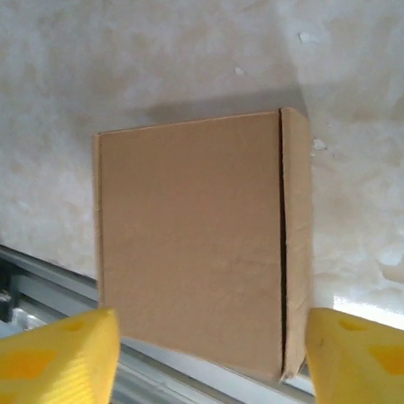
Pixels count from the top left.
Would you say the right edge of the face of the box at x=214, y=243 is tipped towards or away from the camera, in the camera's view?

Towards

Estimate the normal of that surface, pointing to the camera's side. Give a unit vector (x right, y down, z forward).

x=-0.53, y=0.05, z=-0.85

